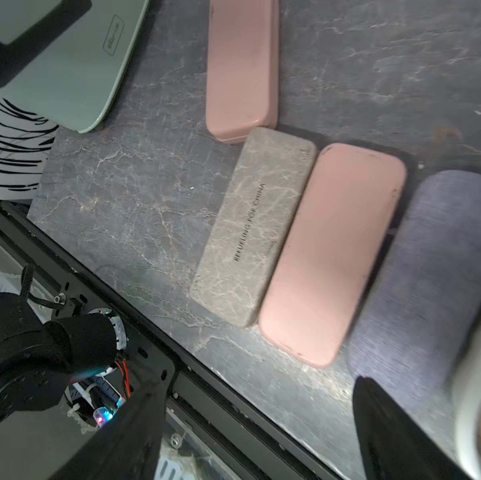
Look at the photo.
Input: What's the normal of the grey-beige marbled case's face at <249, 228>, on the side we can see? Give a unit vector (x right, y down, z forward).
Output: x=-0.42, y=-0.09, z=-0.90
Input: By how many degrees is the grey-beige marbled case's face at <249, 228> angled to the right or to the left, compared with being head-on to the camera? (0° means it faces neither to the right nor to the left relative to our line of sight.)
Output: left by 23 degrees
